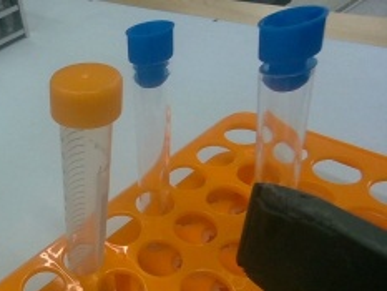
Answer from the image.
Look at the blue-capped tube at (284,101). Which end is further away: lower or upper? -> The lower end
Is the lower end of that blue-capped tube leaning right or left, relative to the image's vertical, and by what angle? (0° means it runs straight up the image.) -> Left by 7 degrees
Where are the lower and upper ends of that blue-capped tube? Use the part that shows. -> (274,186) and (295,7)
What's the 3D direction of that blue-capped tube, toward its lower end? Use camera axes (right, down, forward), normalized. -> [0.08, 0.79, 0.61]
